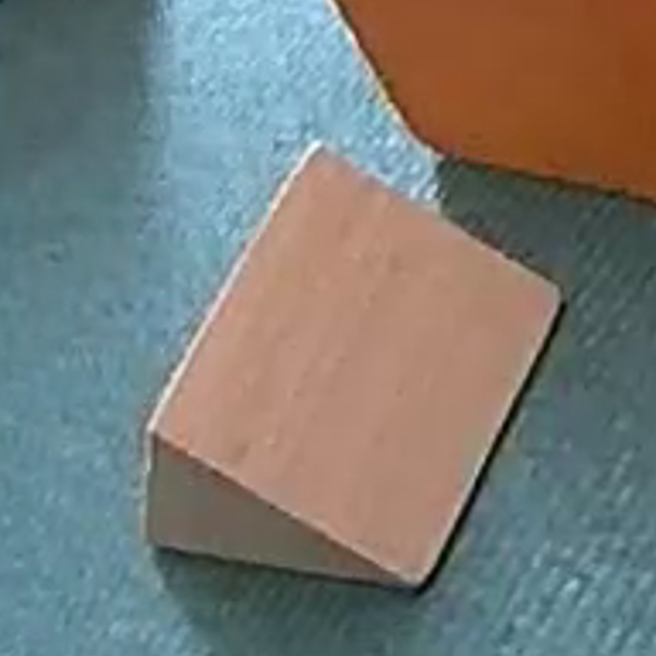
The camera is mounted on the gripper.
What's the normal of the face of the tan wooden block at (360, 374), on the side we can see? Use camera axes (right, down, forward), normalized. [0.08, -0.39, -0.92]
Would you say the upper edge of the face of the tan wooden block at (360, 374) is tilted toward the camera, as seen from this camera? no
